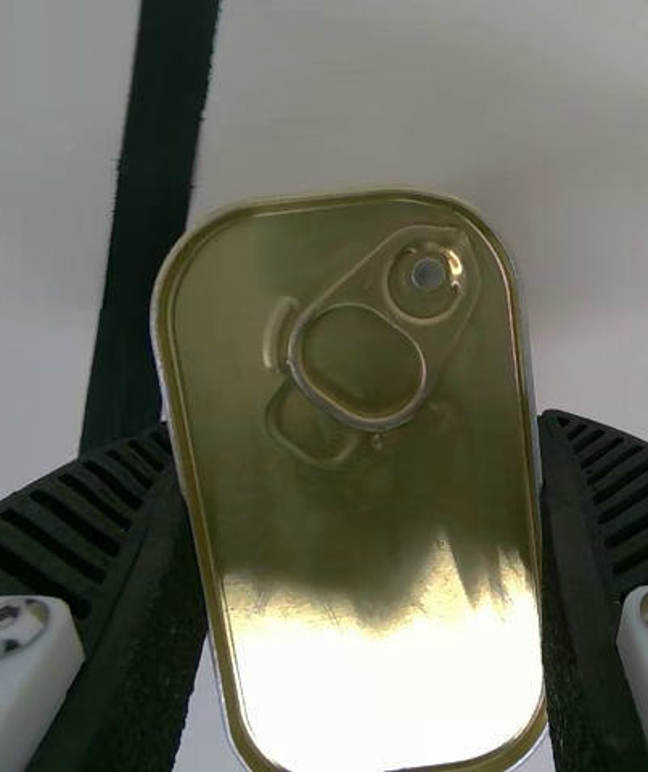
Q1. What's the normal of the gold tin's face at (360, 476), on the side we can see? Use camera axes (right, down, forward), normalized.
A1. x=-0.08, y=0.06, z=-1.00

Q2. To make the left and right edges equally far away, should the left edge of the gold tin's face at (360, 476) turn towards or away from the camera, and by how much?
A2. Turn it towards the camera by 1 degree.

